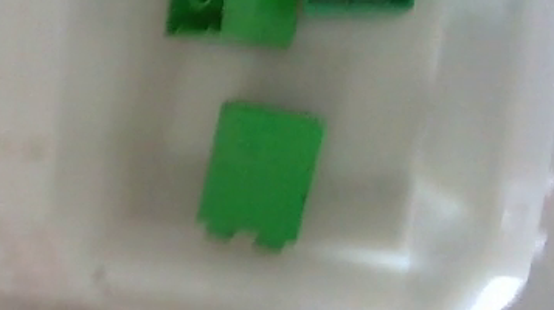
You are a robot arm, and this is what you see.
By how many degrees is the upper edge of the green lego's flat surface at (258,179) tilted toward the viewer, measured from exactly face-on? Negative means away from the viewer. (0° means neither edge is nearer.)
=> 8
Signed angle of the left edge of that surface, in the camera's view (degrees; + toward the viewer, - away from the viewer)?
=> -4
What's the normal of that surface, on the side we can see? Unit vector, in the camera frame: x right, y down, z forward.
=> (-0.05, 0.11, -0.99)
